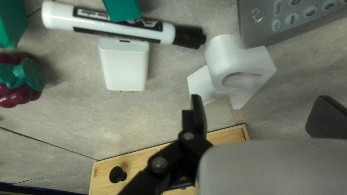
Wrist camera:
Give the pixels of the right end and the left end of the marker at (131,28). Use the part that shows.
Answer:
(205,40) and (41,15)
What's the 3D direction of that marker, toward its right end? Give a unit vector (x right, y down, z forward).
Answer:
(0.96, 0.07, 0.27)
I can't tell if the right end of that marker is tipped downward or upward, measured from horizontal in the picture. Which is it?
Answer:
down
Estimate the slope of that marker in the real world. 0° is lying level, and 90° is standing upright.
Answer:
1°
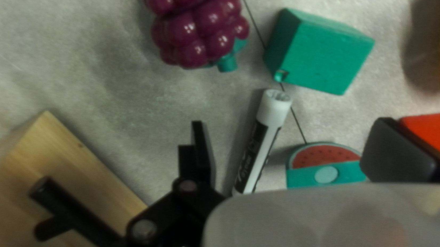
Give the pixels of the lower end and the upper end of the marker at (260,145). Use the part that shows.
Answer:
(240,198) and (280,91)
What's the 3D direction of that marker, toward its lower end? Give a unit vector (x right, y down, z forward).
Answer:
(-0.21, 0.82, 0.53)
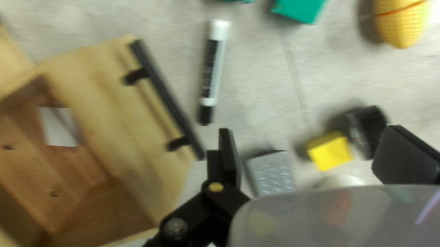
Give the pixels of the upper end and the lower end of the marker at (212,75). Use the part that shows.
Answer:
(220,19) and (204,125)
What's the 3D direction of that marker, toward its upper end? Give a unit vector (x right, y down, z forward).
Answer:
(0.16, -0.89, -0.42)
